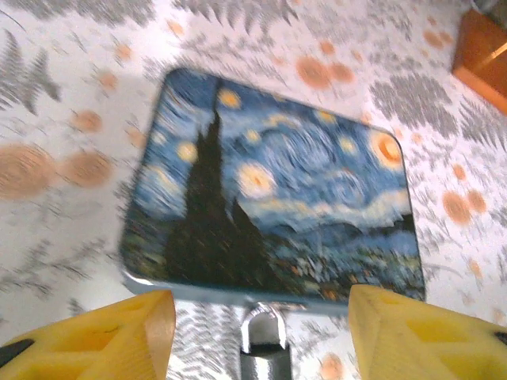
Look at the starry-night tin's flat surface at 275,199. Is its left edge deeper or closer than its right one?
closer
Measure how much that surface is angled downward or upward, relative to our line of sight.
up by 24 degrees
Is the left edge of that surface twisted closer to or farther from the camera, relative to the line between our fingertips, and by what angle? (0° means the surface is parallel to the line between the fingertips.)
closer by 22 degrees
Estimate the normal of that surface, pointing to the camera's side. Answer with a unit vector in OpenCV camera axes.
x=0.35, y=-0.40, z=-0.85
